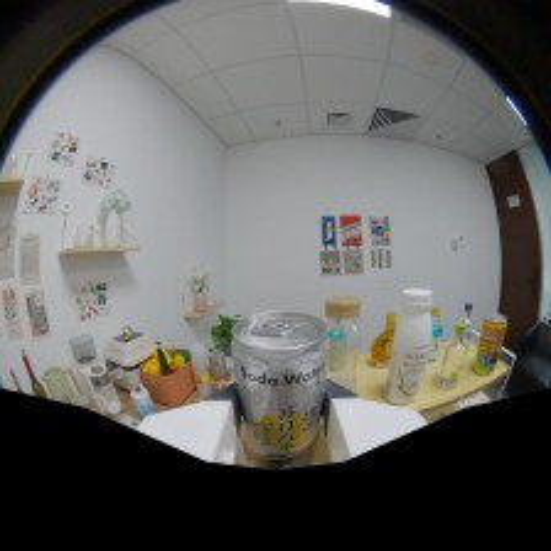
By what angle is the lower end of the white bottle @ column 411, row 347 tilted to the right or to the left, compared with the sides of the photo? 10° left
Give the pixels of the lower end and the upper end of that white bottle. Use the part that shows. column 397, row 404 and column 418, row 289
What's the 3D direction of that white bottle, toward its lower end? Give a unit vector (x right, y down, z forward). x=-0.01, y=1.00, z=0.02
